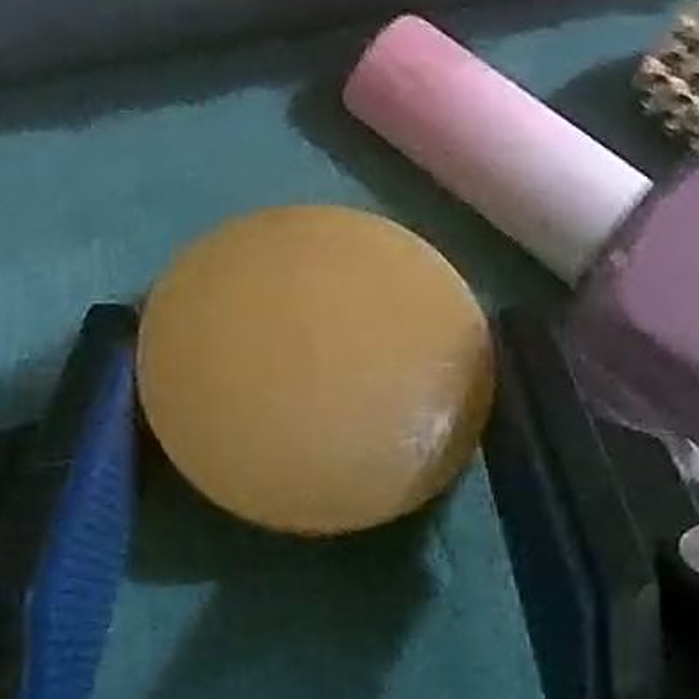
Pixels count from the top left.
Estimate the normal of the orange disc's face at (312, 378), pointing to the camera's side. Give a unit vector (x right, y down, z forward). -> (0.13, -0.34, -0.93)
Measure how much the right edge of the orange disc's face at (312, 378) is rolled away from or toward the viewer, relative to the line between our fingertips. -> Away from the viewer by 5 deg
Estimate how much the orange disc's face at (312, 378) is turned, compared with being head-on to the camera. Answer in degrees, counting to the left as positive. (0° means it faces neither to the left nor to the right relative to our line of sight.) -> -6
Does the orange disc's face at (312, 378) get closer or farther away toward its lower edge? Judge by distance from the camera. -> Closer
